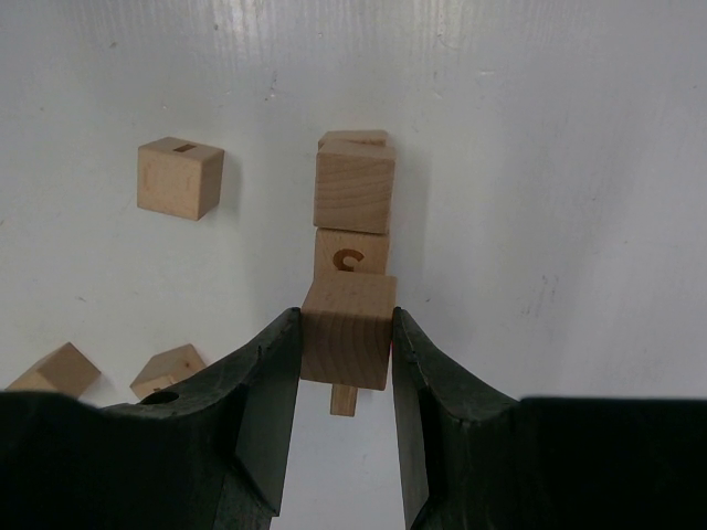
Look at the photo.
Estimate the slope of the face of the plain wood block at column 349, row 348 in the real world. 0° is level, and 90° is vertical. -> 3°
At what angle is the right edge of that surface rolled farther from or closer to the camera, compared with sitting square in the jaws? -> Closer by 2°
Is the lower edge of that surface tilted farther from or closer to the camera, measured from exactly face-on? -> Farther
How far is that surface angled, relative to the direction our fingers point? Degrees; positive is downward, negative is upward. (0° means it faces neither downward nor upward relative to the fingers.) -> -22
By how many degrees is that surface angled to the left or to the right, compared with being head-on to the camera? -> Left by 6°
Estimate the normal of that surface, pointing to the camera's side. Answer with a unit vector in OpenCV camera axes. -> [-0.07, 0.47, -0.88]
